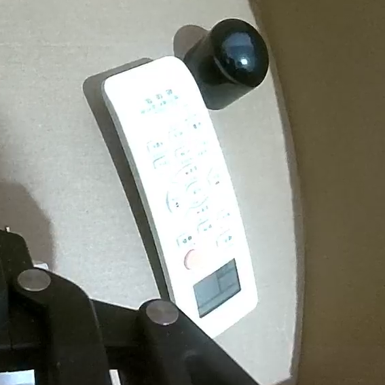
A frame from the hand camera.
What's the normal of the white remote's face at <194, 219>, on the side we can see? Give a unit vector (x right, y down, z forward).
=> (0.55, -0.01, -0.84)
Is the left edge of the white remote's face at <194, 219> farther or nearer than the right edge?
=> nearer
